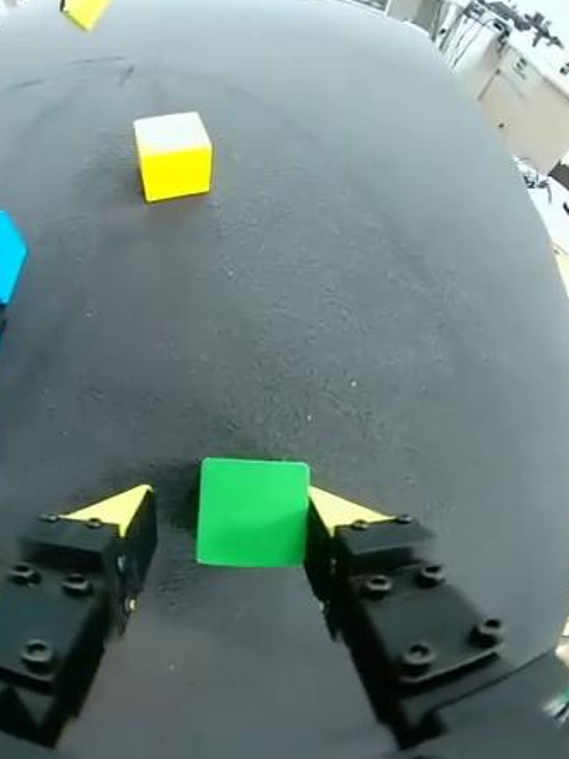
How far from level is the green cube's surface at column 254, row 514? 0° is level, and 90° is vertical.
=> 8 degrees
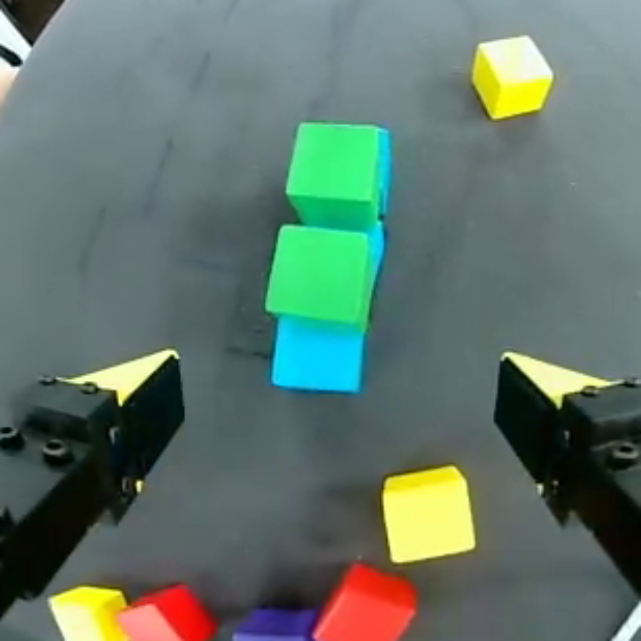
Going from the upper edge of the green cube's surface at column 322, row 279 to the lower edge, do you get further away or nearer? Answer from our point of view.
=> nearer
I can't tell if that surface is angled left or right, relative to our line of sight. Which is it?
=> left
